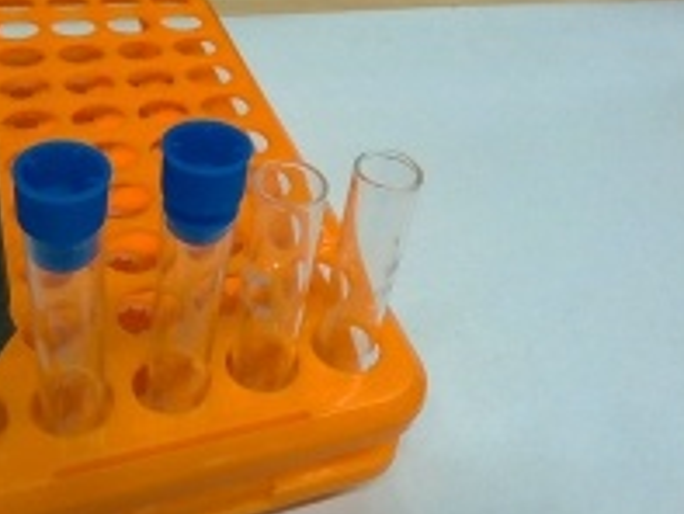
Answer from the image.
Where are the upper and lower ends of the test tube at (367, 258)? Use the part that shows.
(392, 151) and (340, 369)
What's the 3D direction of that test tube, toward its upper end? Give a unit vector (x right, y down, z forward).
[0.16, -0.73, -0.66]
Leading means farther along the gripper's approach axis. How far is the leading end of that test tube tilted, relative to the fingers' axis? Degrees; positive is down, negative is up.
74
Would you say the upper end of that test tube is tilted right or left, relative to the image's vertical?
Right.
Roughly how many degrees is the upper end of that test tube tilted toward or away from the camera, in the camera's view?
Toward the camera by 42°.
